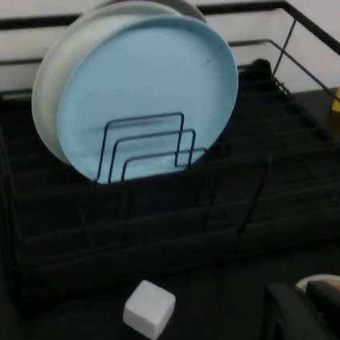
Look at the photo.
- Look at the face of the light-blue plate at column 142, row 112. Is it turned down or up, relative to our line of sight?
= down
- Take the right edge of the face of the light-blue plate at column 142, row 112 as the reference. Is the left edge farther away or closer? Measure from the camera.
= closer
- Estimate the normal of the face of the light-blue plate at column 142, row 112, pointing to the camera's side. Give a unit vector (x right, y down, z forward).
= [0.36, 0.47, -0.81]
